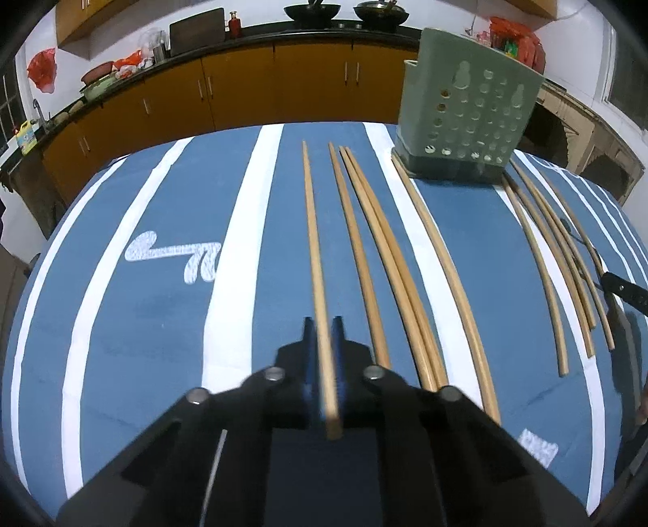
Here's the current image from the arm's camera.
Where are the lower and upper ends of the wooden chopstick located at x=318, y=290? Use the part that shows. x=334, y=439 and x=304, y=140
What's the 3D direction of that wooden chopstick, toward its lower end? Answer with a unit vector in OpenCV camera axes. (0.10, 0.79, -0.61)
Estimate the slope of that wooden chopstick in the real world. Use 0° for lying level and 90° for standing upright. 1°
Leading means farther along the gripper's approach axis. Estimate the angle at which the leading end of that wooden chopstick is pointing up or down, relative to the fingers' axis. up by 37°
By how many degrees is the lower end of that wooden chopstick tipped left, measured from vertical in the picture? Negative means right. -6
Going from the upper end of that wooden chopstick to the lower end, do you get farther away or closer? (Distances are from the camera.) closer
